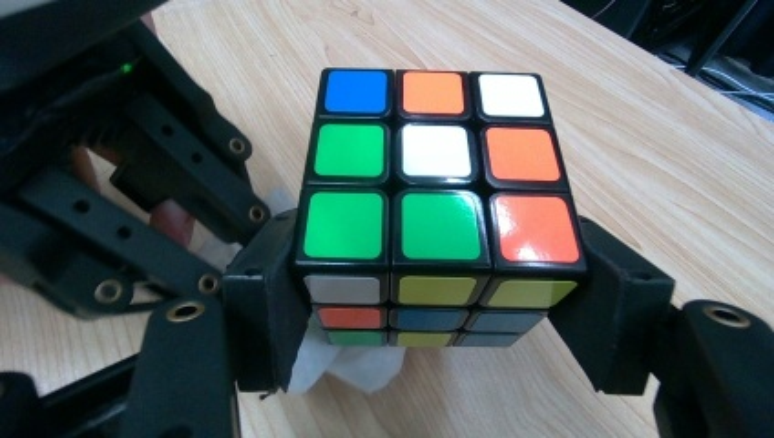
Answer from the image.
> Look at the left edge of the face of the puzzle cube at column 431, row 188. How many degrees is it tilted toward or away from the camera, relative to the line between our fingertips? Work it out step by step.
Normal (right, down, forward): [0.01, -0.48, -0.87]
Line between the fingertips: [1.00, 0.01, 0.01]
Result: 0°.
